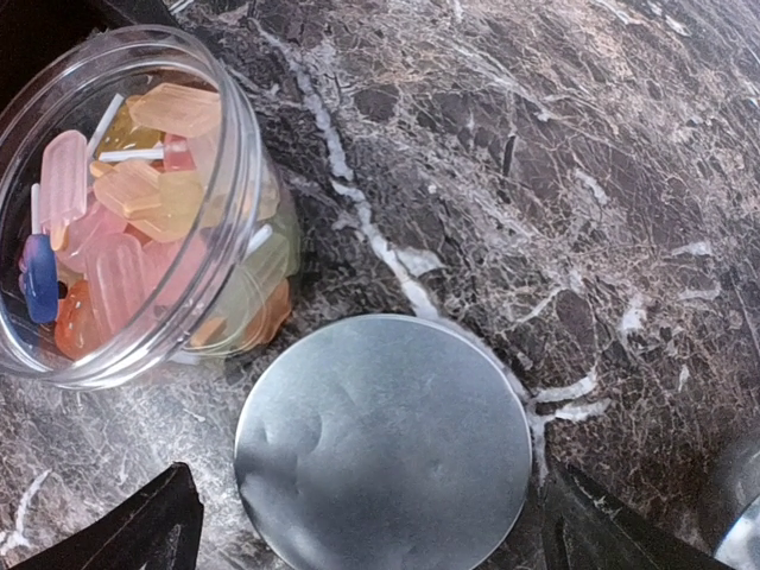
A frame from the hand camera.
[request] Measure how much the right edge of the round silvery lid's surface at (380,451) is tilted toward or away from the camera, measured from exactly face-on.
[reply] 3 degrees toward the camera
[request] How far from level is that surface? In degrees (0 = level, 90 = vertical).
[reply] 2 degrees
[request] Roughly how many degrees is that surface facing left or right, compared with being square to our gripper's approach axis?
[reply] 5 degrees left
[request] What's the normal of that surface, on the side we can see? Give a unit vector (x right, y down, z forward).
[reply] (-0.05, -0.20, -0.98)
